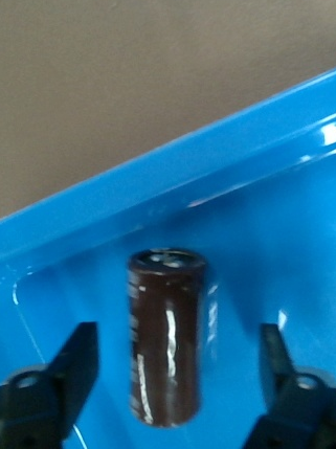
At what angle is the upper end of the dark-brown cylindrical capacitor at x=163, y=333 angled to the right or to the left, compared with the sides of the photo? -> 0 degrees.
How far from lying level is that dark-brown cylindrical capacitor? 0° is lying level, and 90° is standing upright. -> 0 degrees.
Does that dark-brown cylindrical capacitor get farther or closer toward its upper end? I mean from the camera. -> Closer.
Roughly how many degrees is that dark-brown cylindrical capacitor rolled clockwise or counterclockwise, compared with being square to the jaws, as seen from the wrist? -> 2 degrees CW.
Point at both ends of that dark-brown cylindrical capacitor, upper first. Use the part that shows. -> x=162, y=249 and x=163, y=426
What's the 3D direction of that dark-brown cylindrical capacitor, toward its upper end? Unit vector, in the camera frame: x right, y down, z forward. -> (-0.01, -0.98, -0.19)
